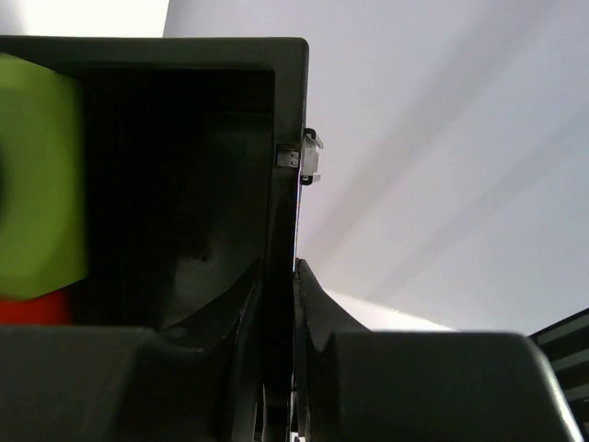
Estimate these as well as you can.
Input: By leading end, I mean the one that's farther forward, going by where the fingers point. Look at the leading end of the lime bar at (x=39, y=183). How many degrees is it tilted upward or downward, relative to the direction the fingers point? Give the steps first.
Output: Ends: upper (x=39, y=62); lower (x=40, y=298)
Axis, lower to upper (right, down, forward): (0.13, -0.98, -0.17)
Fingers: (0.01, -0.77, 0.64)
Result: Upward by 50°.
